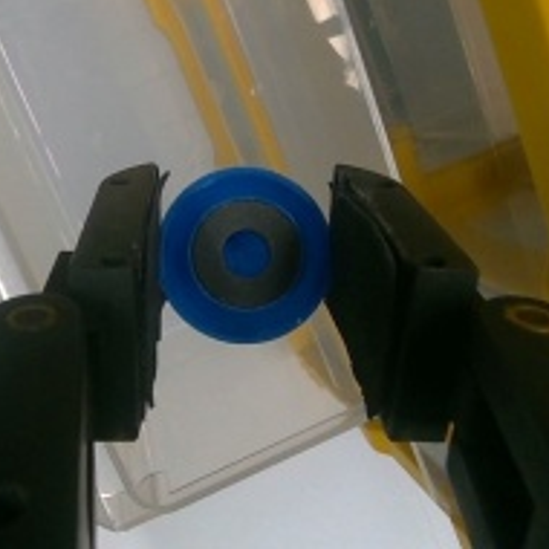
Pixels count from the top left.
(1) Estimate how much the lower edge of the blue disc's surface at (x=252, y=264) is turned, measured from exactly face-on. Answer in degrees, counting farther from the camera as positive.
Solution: 2
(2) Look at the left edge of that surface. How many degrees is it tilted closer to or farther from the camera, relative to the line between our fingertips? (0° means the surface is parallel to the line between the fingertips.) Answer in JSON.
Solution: {"direction": "none", "degrees": 0}
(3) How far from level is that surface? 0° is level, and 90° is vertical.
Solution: 16 degrees
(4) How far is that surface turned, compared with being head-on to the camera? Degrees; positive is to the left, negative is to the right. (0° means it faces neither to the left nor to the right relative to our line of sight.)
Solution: -5
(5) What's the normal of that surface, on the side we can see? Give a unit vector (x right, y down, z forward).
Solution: [0.13, 0.05, -0.99]
